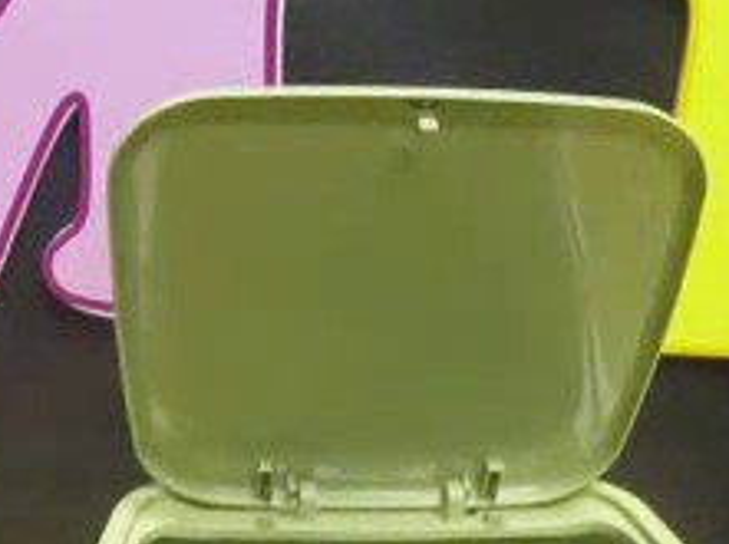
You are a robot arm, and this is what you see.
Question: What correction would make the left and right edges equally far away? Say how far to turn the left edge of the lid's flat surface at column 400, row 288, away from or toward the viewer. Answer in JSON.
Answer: {"turn": "away", "degrees": 6}

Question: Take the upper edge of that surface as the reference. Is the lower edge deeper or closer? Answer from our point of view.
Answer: Deeper.

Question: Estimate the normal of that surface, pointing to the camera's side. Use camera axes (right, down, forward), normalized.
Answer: (0.07, 0.43, -0.90)

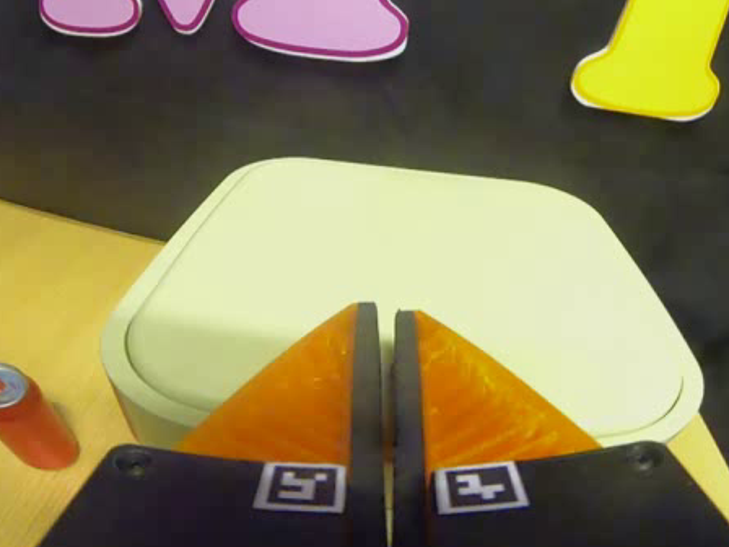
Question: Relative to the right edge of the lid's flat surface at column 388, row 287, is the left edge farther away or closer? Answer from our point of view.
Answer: Closer.

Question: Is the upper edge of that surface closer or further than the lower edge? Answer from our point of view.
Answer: Further.

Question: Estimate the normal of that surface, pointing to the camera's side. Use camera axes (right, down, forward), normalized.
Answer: (0.09, -0.78, -0.62)

